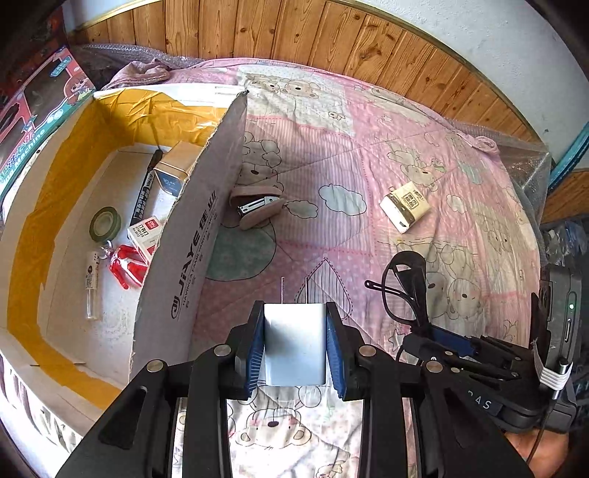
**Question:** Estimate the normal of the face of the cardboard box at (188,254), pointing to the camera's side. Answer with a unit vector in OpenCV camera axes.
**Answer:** x=0.97, y=0.22, z=0.10

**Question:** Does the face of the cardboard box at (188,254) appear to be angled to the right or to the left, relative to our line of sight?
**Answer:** Right.

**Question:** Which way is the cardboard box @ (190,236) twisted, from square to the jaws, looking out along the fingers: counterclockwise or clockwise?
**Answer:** CW.

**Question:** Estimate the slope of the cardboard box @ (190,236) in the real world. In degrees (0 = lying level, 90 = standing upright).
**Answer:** 4 degrees.

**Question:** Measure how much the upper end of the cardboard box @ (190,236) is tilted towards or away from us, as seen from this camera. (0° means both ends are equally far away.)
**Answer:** Away by 25 degrees.

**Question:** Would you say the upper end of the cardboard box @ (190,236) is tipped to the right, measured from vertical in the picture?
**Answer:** Yes.

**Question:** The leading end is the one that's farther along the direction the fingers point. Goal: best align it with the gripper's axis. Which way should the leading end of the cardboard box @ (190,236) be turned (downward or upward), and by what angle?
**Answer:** Turn it down by 55 degrees.

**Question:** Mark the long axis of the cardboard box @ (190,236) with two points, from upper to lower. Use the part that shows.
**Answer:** (253,97) and (159,385)

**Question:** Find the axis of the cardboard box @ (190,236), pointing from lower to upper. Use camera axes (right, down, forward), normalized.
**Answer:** x=0.16, y=-0.91, z=0.37

